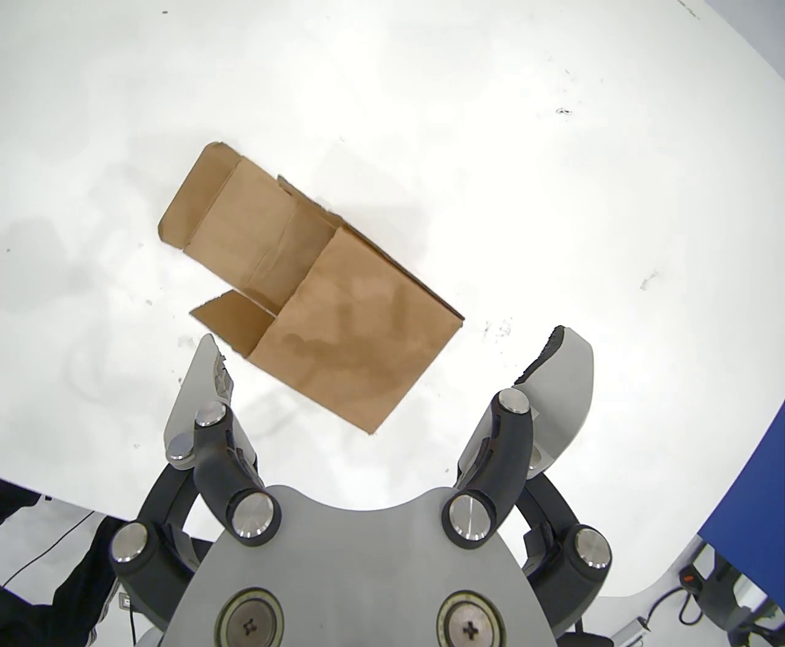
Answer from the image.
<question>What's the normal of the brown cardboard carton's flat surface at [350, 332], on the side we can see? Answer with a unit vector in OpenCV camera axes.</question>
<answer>[0.17, 0.26, -0.95]</answer>
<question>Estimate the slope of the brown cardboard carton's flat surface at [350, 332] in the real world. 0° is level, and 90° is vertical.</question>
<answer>2 degrees</answer>
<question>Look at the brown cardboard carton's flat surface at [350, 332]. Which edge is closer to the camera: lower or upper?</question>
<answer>upper</answer>
